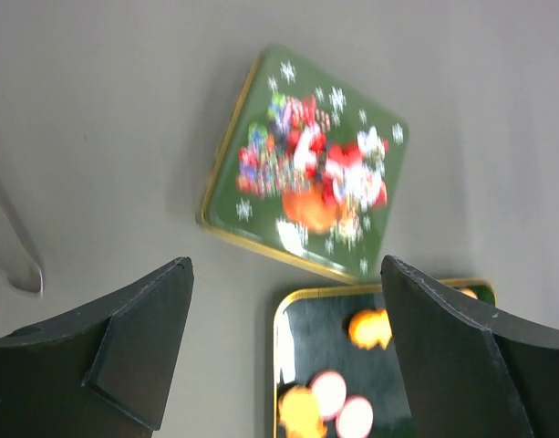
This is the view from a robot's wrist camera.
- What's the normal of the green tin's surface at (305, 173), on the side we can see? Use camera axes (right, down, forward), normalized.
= (0.39, 0.00, -0.92)
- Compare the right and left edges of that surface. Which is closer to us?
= the left edge
